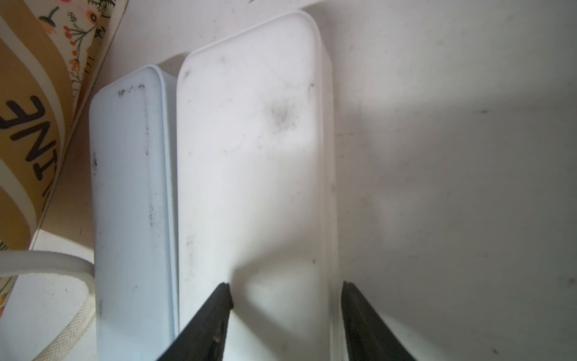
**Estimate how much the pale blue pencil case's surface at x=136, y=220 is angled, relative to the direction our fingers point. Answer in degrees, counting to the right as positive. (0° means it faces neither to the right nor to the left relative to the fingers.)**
-25

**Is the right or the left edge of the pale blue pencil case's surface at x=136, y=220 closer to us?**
The right edge

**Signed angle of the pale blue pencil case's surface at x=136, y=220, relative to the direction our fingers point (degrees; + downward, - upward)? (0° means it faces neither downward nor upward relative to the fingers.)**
-28

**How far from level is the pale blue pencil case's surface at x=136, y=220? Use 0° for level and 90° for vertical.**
2°

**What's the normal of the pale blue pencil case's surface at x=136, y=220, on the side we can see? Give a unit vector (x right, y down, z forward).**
[-0.38, -0.01, -0.92]

